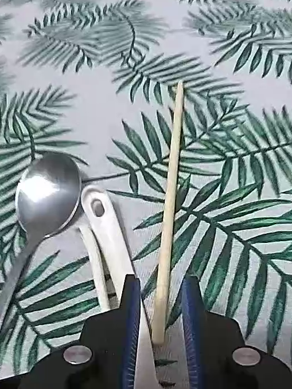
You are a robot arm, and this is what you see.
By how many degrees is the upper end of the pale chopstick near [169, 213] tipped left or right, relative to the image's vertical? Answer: right by 5 degrees
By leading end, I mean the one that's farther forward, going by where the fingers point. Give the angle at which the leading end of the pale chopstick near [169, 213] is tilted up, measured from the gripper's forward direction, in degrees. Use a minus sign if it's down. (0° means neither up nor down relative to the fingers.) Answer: 39
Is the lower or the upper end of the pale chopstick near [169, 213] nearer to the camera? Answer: lower
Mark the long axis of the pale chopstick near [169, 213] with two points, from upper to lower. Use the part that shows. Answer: [180, 81] and [157, 345]
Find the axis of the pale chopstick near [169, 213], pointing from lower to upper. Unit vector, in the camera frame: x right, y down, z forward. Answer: x=0.11, y=-0.79, z=0.60
